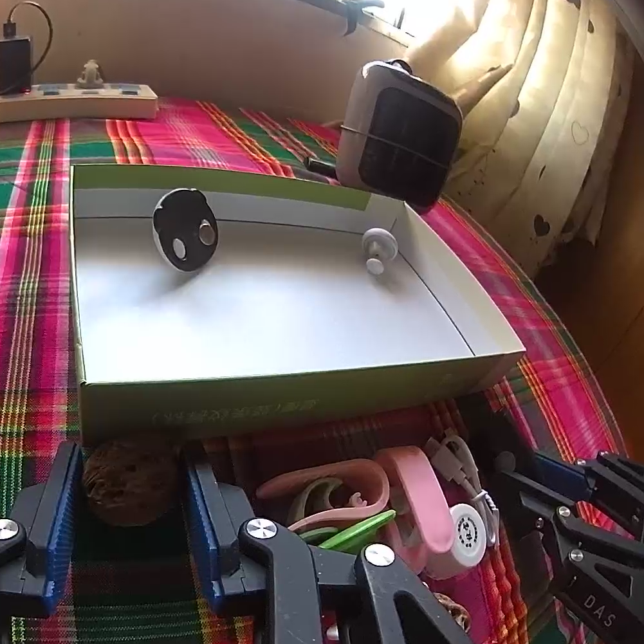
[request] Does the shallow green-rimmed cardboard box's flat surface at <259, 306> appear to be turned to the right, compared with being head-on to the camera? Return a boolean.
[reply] true
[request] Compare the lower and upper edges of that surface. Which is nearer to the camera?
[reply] lower
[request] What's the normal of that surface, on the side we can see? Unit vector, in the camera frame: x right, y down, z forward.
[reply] [0.42, -0.68, -0.60]
